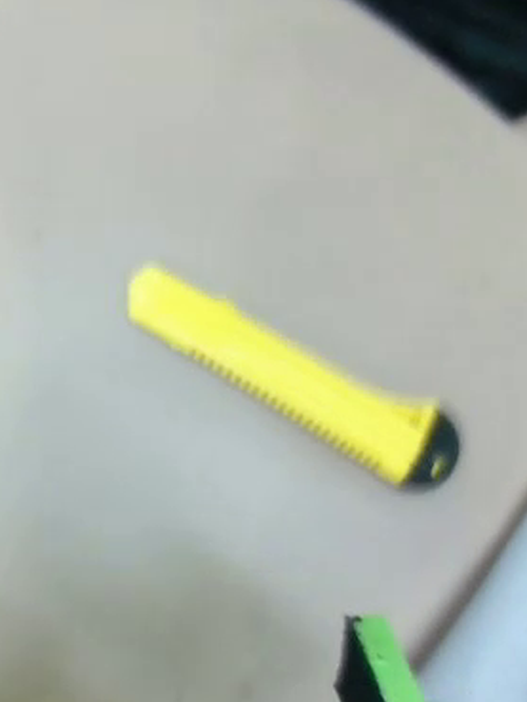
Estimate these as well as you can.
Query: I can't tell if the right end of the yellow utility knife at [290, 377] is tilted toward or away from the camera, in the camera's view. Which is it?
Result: away from the camera
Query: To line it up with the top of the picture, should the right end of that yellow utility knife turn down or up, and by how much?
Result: turn it up by 30 deg
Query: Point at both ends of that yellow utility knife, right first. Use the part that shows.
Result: [450, 475] and [127, 286]
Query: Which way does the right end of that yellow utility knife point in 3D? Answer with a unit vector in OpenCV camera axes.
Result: (0.85, 0.48, 0.23)
